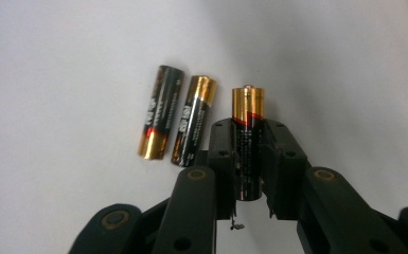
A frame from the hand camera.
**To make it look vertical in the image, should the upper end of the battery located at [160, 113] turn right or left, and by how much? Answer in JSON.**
{"turn": "left", "degrees": 13}

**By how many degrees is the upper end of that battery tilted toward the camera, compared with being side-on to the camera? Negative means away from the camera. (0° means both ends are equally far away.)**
1

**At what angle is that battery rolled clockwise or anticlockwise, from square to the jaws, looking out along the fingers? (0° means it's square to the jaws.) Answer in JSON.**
{"direction": "clockwise", "degrees": 14}

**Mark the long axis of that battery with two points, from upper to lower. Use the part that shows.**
[171, 67] and [149, 159]

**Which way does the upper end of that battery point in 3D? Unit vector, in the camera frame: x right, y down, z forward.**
(0.23, -0.97, -0.03)

